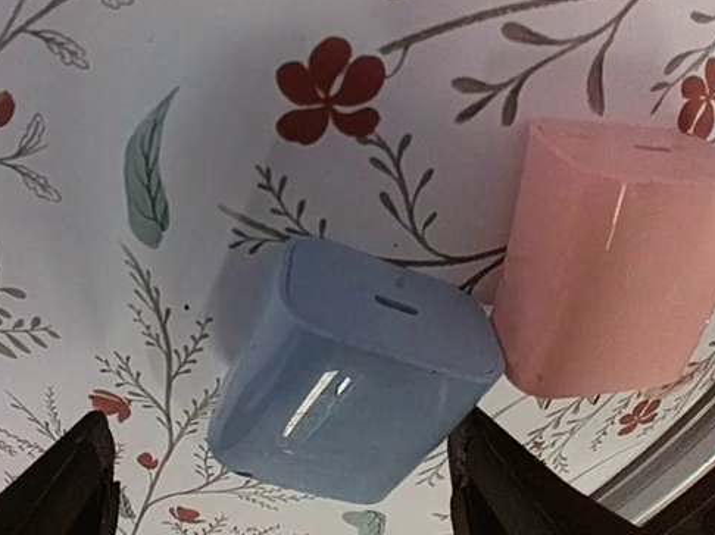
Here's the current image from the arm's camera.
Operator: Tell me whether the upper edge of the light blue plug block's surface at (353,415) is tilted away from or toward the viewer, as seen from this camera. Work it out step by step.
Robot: Normal (right, down, forward): [0.06, 0.52, -0.85]
Result: Toward.
